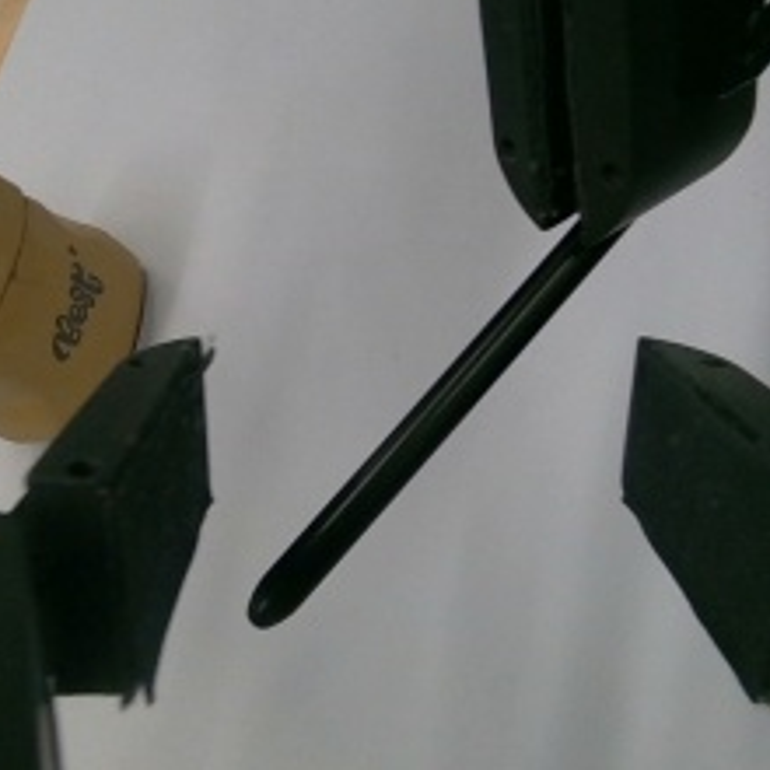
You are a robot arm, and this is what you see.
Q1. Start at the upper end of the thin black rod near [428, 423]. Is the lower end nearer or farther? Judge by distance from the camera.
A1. Nearer.

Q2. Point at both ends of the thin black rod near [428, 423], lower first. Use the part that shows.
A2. [254, 622] and [603, 224]

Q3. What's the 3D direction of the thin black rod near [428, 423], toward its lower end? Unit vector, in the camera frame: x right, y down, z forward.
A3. x=-0.66, y=0.74, z=-0.14

